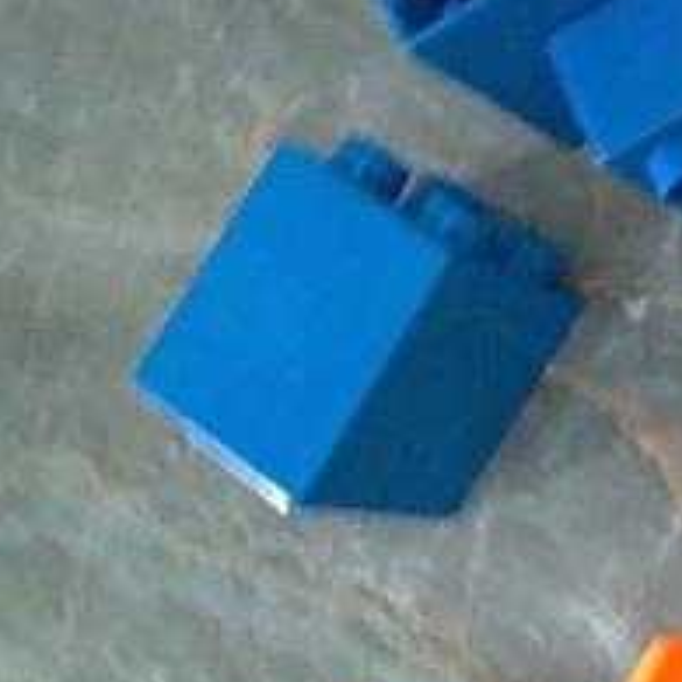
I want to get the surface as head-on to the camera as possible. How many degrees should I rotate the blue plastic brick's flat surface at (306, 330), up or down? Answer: turn it down by 12 deg
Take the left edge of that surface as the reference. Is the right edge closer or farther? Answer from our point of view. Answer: closer
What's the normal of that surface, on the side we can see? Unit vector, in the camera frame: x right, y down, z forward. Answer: (-0.57, -0.16, -0.81)
